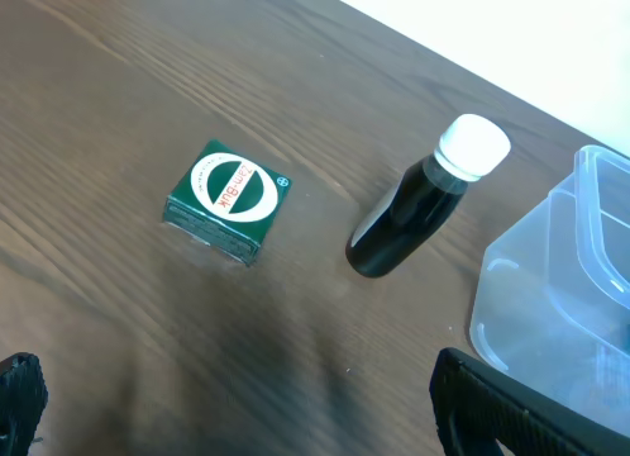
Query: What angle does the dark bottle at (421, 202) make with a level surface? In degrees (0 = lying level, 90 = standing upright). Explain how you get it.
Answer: Ends: lower (355, 269); upper (496, 125)
Axis, upper to lower (right, down, forward): (-0.45, 0.61, 0.65)
Up: (0.41, -0.58, -0.70)
Result: 86°
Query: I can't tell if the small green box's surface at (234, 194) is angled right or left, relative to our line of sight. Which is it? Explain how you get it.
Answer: Normal (right, down, forward): (0.41, -0.57, -0.71)
Result: right
